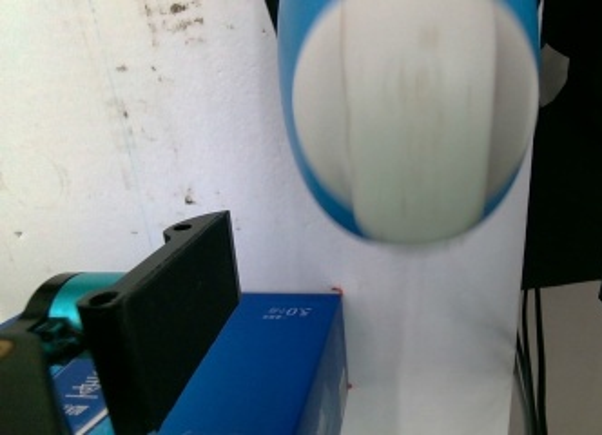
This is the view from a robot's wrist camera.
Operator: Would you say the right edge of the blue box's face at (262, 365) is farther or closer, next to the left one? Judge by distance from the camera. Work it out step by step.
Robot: Normal (right, down, forward): [-0.08, -0.94, -0.33]
Result: Closer
